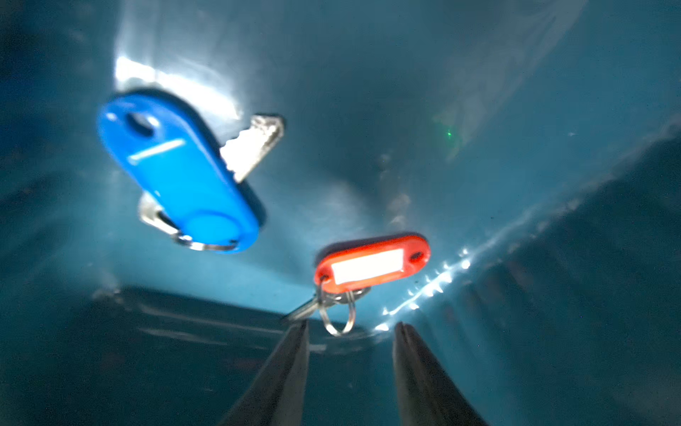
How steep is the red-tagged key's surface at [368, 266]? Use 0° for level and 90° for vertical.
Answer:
6 degrees
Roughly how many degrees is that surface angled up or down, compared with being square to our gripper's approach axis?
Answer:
down by 8 degrees
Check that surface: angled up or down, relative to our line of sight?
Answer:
down
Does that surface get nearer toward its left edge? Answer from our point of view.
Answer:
yes
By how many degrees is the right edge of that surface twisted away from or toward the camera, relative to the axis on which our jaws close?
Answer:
away from the camera by 9 degrees
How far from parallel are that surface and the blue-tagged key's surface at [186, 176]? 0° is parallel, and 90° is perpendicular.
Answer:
4 degrees
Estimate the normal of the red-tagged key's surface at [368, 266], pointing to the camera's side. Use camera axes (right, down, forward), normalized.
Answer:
x=0.13, y=0.59, z=-0.80
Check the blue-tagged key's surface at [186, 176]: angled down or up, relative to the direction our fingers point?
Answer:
down
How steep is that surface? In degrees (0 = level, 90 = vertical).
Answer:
1 degree
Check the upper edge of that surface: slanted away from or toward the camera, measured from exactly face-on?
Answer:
toward the camera
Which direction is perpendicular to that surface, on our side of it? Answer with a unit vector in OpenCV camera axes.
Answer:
x=0.13, y=0.65, z=-0.75
